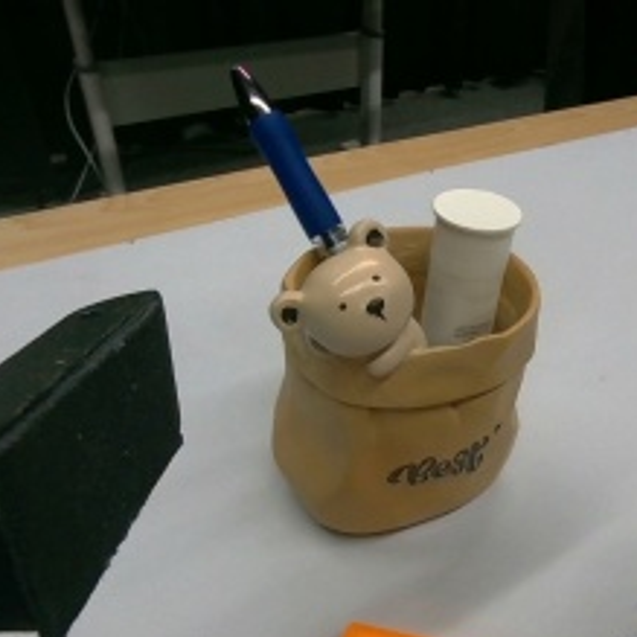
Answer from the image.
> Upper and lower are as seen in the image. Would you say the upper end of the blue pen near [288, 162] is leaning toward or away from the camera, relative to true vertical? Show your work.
Ends: upper [235, 66]; lower [336, 249]
Axis, lower to upper (right, down, forward): [-0.49, -0.87, -0.10]
Up: [-0.04, -0.80, -0.60]
Result: Away
